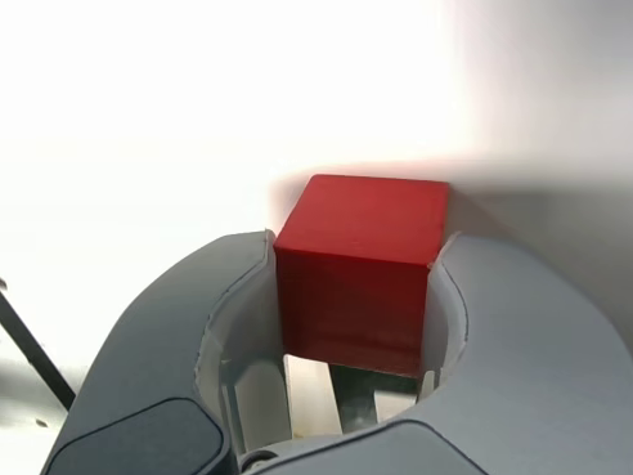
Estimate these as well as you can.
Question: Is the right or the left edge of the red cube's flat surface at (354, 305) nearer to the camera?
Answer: Right.

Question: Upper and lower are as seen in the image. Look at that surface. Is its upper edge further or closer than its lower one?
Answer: Closer.

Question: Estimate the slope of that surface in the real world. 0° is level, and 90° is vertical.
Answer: 8 degrees.

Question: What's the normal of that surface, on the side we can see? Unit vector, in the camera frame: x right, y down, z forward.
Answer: x=-0.26, y=0.45, z=-0.85

